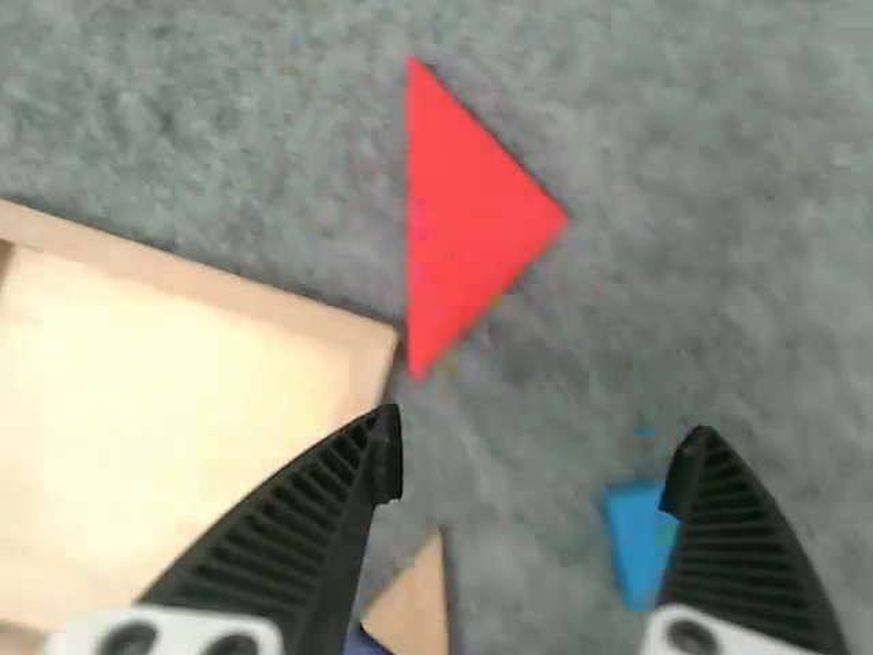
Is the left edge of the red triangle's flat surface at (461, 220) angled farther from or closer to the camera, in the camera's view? Closer
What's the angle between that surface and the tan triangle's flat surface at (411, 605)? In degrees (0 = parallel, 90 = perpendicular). 2 deg
